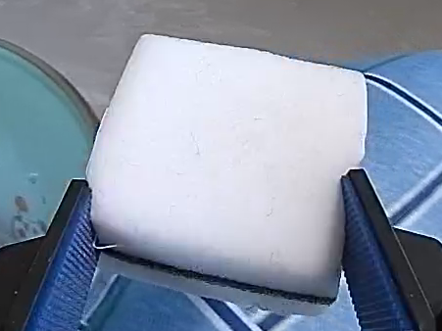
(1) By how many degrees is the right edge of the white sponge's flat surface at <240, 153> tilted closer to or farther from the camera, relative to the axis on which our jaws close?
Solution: 1 degree farther
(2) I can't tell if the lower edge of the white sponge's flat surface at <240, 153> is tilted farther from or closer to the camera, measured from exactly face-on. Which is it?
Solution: closer
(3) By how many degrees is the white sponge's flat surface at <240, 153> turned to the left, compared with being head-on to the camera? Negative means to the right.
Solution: -4
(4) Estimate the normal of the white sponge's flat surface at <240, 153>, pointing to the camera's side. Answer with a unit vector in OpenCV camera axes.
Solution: (0.03, -0.52, -0.85)
